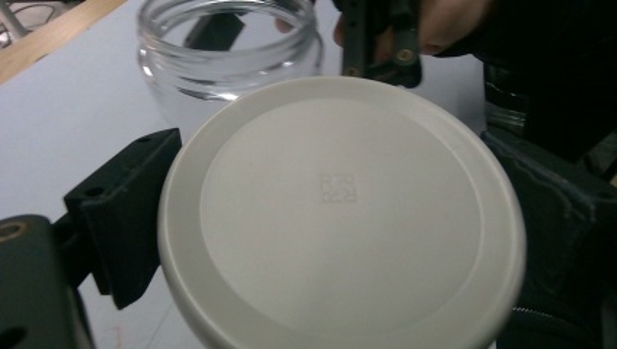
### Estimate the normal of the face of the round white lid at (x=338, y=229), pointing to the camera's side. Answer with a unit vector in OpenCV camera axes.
x=0.02, y=-0.53, z=-0.85

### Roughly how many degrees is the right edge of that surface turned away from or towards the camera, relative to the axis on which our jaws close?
Away by 1°

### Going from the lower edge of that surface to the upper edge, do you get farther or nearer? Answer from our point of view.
Farther

